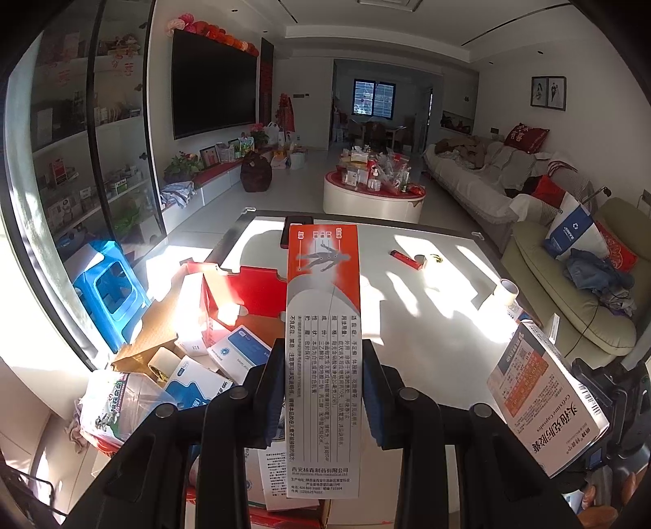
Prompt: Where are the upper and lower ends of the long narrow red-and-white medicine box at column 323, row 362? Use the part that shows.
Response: column 325, row 223 and column 321, row 498

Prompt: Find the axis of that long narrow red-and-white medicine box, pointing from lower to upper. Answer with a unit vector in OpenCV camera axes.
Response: (0.01, -0.91, 0.42)

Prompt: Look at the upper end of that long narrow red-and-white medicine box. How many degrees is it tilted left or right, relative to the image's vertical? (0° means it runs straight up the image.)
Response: Right by 1 degree

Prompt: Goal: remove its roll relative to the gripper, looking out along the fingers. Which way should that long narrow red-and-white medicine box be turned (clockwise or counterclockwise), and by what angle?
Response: Turn it counterclockwise by 1 degree

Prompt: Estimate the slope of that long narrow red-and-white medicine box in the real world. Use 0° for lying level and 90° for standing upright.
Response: 30 degrees

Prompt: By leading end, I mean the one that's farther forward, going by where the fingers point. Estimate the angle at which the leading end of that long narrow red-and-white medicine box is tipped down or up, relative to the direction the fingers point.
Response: Up by 54 degrees

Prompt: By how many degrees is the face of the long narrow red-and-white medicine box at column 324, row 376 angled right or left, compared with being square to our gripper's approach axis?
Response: Left by 2 degrees

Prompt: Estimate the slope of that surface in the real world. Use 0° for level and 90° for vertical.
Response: 31 degrees

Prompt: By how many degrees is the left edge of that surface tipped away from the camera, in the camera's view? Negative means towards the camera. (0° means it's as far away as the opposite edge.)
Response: 0

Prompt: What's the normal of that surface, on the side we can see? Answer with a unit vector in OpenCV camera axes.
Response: (0.00, -0.41, -0.91)

